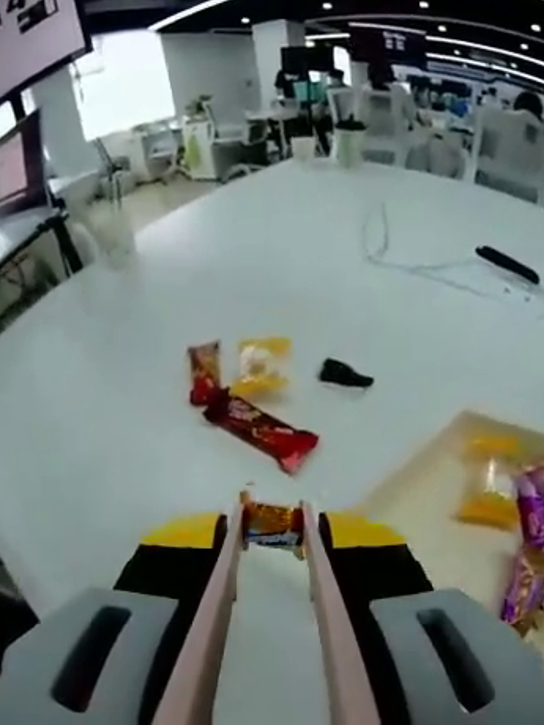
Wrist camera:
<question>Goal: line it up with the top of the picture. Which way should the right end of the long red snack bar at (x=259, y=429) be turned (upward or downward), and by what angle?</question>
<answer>Turn it up by 32 degrees.</answer>
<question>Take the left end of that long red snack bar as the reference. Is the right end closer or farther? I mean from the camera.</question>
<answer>Closer.</answer>
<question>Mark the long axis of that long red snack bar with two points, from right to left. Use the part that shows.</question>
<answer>(x=308, y=458) and (x=211, y=398)</answer>
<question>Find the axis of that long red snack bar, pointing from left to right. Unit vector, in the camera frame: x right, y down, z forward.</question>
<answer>x=0.80, y=0.41, z=-0.44</answer>
